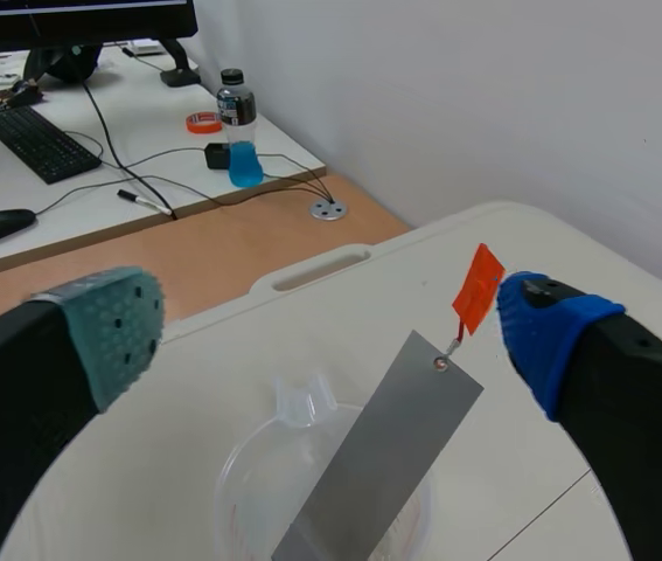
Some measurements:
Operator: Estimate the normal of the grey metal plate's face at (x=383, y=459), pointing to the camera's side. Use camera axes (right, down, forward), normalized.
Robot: x=-0.62, y=-0.09, z=-0.78
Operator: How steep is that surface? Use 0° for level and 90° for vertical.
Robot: 53°
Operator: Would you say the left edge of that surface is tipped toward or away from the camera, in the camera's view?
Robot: away
